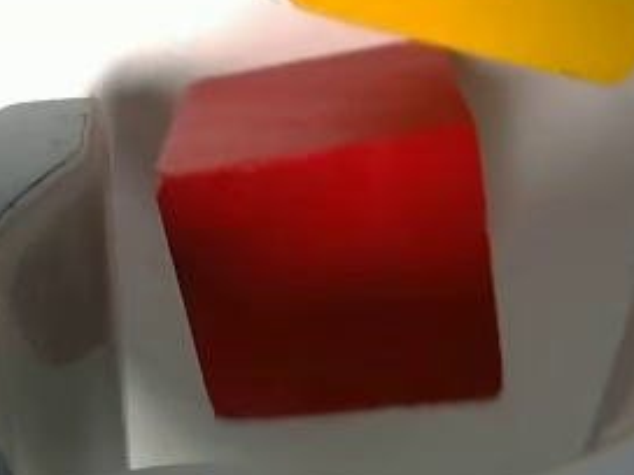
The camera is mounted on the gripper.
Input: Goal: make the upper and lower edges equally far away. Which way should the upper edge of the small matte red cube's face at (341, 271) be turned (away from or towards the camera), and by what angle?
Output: turn it away from the camera by 29°
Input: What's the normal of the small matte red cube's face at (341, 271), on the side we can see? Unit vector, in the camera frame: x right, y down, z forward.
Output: (0.04, 0.45, -0.89)
